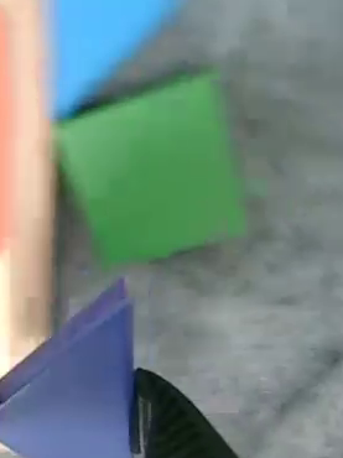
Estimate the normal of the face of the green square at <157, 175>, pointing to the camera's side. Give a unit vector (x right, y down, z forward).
[0.13, 0.35, -0.93]
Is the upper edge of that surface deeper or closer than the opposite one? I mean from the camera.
Closer
